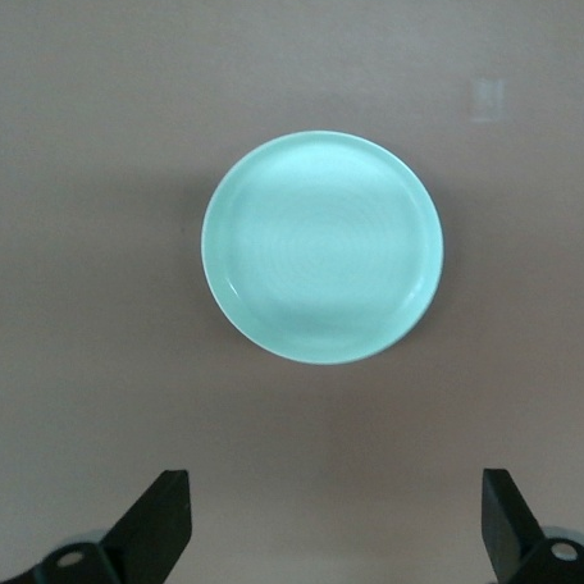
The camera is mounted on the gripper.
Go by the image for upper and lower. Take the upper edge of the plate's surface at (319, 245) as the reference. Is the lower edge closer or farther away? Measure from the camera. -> farther away
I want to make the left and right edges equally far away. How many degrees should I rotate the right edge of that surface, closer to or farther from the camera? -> turn it 2 deg farther from the camera
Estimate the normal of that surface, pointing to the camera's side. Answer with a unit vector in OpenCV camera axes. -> x=-0.09, y=0.32, z=-0.94
